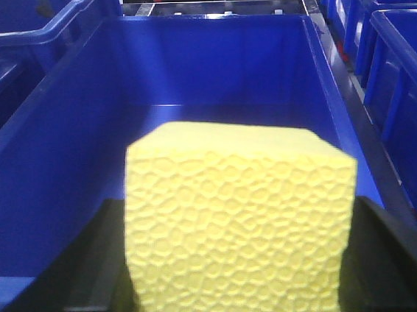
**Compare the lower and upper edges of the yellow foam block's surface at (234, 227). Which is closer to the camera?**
Upper

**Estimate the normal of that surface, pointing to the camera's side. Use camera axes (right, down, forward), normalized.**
(0.00, 0.31, -0.95)

